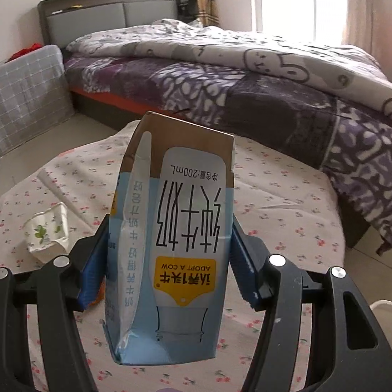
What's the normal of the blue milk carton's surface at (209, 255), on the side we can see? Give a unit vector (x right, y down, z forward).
[0.30, -0.17, -0.94]
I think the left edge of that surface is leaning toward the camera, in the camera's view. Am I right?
yes
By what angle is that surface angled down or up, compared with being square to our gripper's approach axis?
up by 33°
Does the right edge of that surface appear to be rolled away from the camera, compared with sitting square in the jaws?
yes
